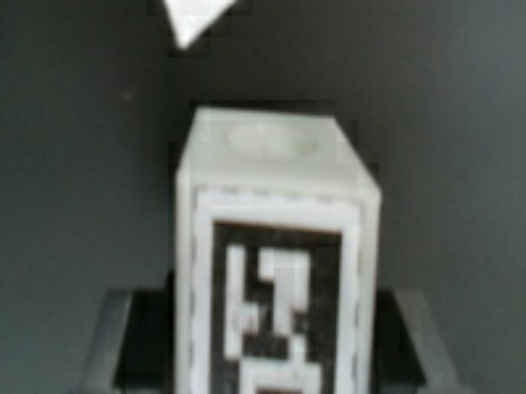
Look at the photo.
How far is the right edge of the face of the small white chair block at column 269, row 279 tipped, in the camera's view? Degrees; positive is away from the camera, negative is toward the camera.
3
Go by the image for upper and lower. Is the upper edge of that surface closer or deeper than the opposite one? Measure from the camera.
closer
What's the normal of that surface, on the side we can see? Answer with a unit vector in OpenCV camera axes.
(0.04, 0.30, -0.95)
